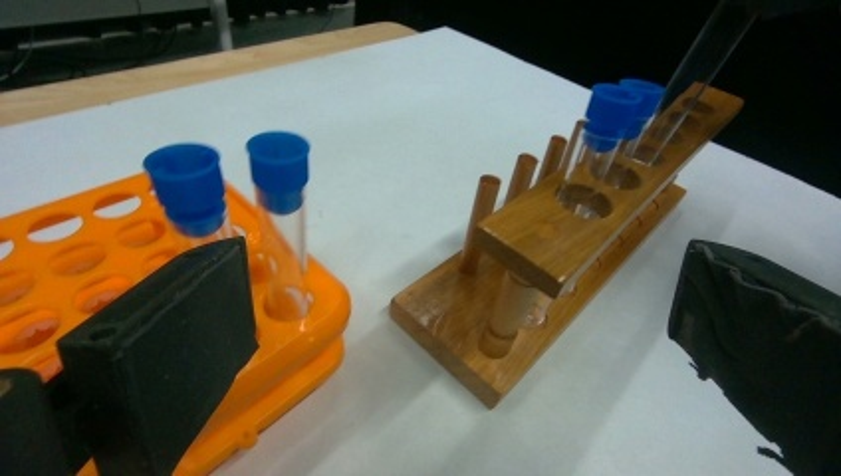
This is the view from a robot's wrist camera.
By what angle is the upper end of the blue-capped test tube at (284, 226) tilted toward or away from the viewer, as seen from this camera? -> toward by 46 degrees
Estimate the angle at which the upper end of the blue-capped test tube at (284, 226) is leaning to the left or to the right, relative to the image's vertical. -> left by 4 degrees
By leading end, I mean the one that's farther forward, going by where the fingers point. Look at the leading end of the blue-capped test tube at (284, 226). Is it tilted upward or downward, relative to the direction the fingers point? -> down
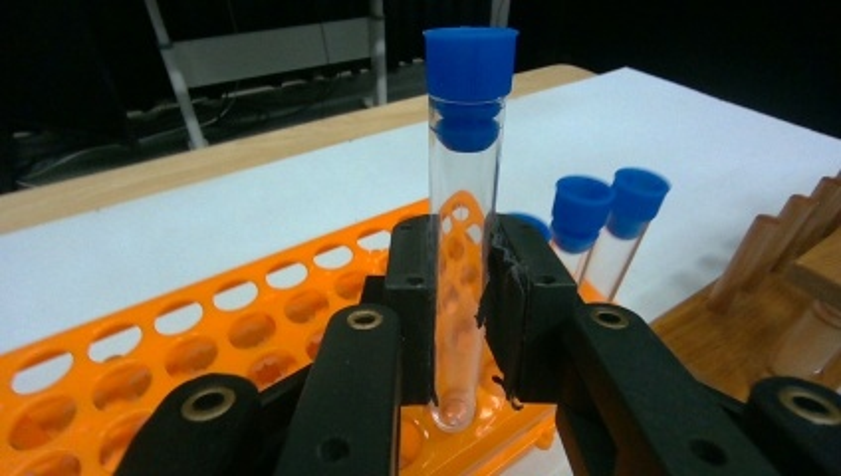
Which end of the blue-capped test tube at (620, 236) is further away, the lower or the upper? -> lower
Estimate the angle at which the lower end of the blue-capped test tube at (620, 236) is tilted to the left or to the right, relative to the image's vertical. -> left by 23 degrees
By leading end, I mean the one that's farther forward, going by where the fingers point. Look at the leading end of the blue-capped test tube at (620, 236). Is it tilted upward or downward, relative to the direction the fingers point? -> down
